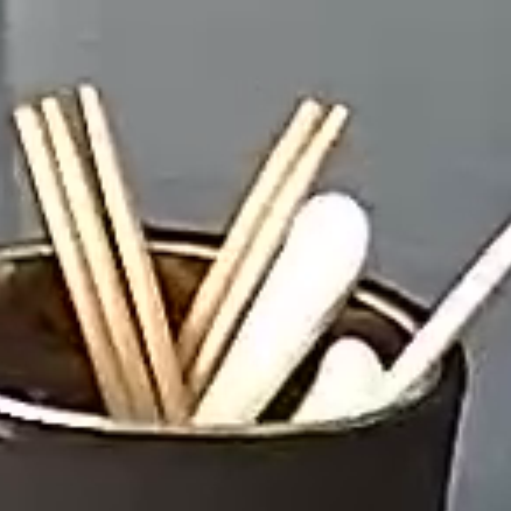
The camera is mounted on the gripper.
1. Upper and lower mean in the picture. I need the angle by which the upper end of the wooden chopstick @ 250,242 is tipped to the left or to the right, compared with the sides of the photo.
To the right by 27°.
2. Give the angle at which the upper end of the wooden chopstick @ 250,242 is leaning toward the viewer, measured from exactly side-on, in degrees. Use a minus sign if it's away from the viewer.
-7
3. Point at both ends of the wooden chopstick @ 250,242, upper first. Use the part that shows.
327,96 and 174,391
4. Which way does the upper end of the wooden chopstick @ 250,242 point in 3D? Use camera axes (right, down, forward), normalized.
(0.44, -0.89, 0.12)
